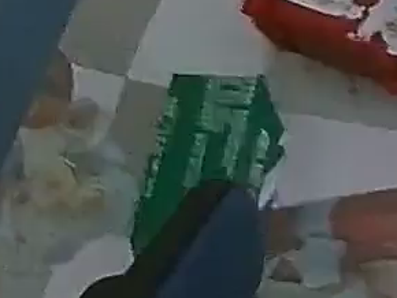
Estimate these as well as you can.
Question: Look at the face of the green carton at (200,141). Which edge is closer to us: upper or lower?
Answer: The lower edge.

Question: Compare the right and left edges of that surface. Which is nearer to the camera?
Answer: The right edge.

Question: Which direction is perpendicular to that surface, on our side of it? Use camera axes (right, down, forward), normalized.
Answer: x=-0.57, y=-0.38, z=-0.73

